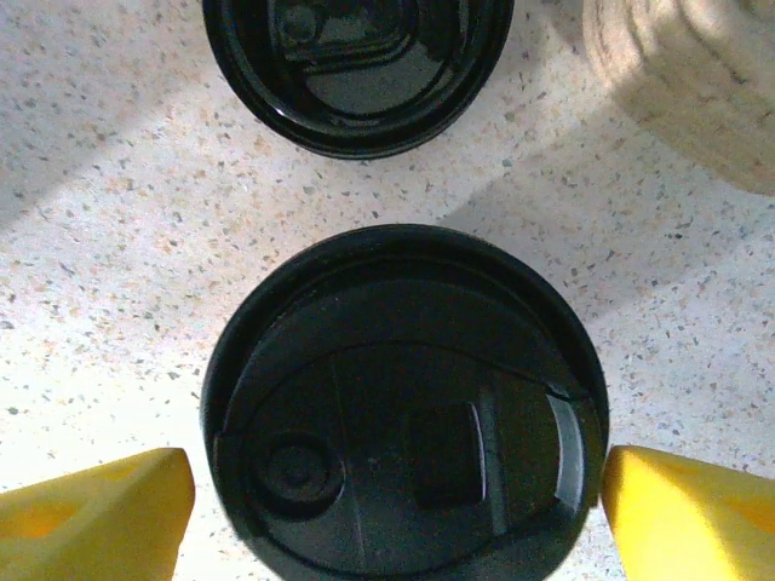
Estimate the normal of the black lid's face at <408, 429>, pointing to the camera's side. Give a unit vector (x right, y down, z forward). (-0.02, 0.15, -0.99)
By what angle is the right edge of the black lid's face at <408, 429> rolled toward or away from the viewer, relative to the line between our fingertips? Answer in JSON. {"direction": "none", "degrees": 0}
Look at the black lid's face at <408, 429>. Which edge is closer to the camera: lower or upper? Upper
